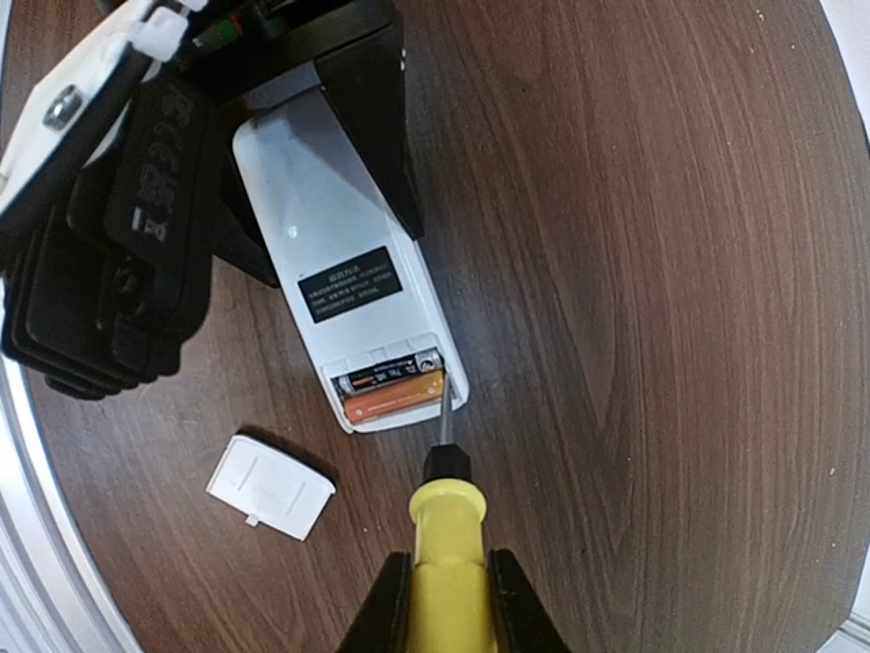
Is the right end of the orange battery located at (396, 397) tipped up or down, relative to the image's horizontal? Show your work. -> Ends: right (446, 382); left (345, 412)
Result: Up
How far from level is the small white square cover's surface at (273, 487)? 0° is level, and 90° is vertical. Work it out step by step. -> Normal (right, down, forward): x=0.22, y=0.08, z=-0.97
Up: x=0.26, y=0.06, z=-0.96
Result: 3°
